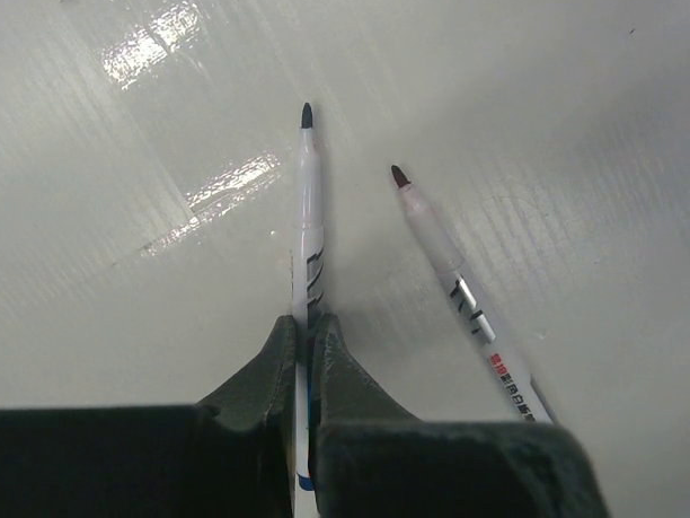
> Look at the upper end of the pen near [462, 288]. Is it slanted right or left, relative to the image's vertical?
Left
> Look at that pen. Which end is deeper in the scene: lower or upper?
The lower end
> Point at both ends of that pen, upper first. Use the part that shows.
[391, 167] and [543, 426]
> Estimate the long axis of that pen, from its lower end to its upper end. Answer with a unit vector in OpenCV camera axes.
[-0.53, -0.83, -0.20]
